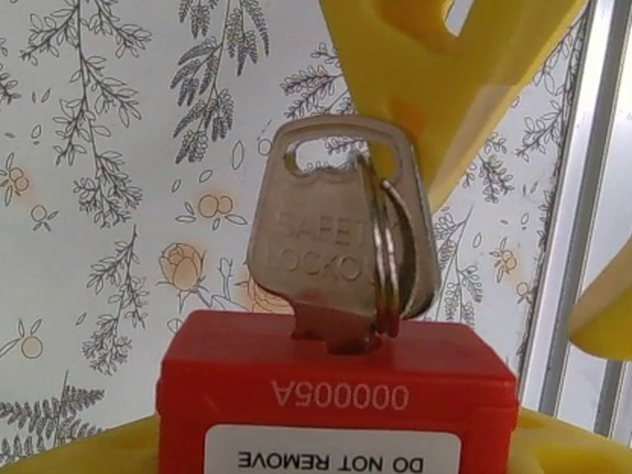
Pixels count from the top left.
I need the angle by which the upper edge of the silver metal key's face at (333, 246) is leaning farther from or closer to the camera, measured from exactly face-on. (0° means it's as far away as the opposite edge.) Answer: closer by 4 degrees
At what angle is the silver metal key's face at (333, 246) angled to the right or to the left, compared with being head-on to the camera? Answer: left by 24 degrees
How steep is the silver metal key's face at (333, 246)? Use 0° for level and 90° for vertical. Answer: 35 degrees
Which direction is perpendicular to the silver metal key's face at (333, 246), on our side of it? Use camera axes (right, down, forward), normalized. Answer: [-0.43, 0.04, -0.90]
